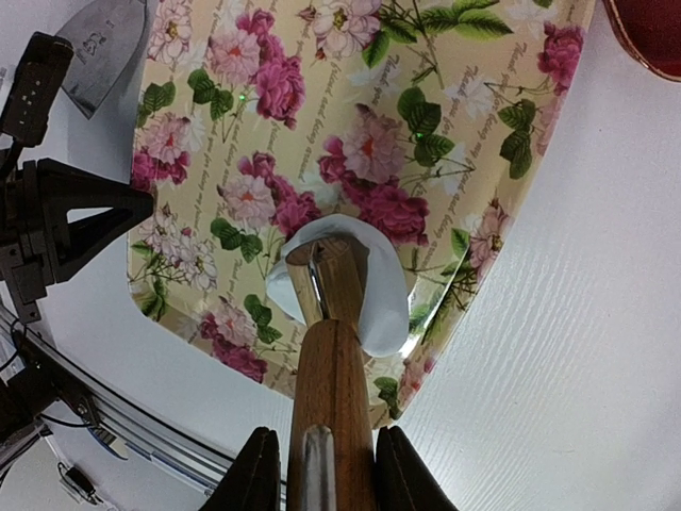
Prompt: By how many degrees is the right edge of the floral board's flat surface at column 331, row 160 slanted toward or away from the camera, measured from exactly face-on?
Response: toward the camera by 18 degrees

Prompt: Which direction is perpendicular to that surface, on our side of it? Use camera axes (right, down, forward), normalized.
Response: x=-0.29, y=0.36, z=-0.89

